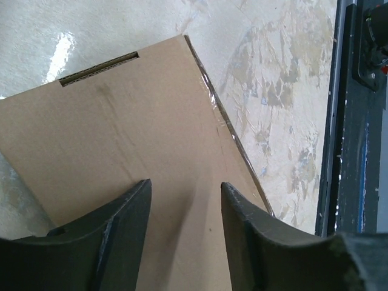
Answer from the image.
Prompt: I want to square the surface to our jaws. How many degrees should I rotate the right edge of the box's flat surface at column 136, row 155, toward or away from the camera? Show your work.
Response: Normal (right, down, forward): [0.52, -0.05, -0.85]
Line between the fingertips: [1.00, 0.00, 0.00]
Result: turn it toward the camera by 31°

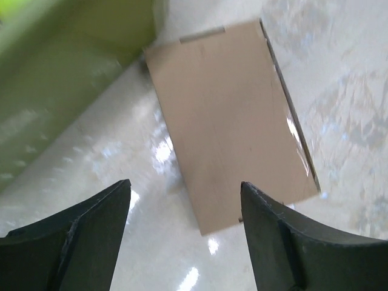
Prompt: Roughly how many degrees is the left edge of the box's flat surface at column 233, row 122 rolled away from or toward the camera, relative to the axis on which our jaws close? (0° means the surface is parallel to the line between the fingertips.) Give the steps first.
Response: Normal (right, down, forward): [0.05, -0.07, -1.00]
Line between the fingertips: [1.00, 0.00, 0.00]
Result: toward by 3°

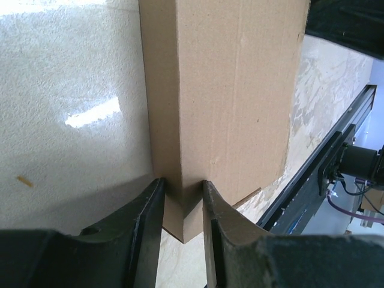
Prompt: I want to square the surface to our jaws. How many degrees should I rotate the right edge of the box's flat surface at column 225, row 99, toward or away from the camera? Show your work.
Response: Normal (right, down, forward): [0.67, 0.28, -0.69]
Line between the fingertips: [1.00, 0.00, 0.00]
Result: turn it toward the camera by 42°

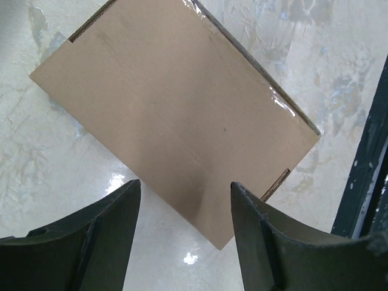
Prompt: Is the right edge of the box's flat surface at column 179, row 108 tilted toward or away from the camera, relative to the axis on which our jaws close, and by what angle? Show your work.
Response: Normal (right, down, forward): [0.12, 0.02, -0.99]
Line between the fingertips: [1.00, 0.00, 0.00]
Result: away by 7°

